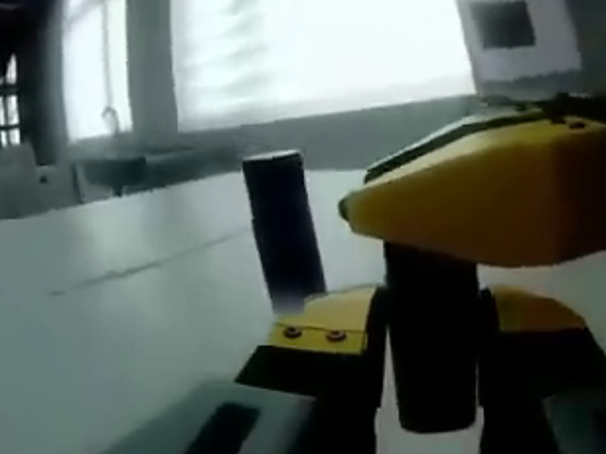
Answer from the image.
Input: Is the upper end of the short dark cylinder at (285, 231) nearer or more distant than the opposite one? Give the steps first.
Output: Ends: upper (274, 153); lower (299, 308)
Axis, lower to upper (right, down, forward): [-0.13, -0.96, -0.24]
Result: nearer
